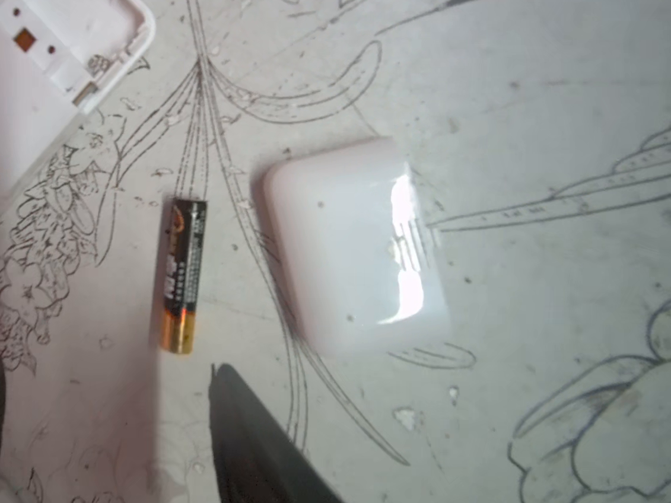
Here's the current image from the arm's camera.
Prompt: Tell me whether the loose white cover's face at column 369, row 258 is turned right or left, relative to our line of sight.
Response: right

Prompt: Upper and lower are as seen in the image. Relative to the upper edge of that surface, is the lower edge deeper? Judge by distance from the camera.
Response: yep

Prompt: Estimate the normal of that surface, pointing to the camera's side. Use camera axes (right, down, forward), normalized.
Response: [0.30, 0.18, -0.94]

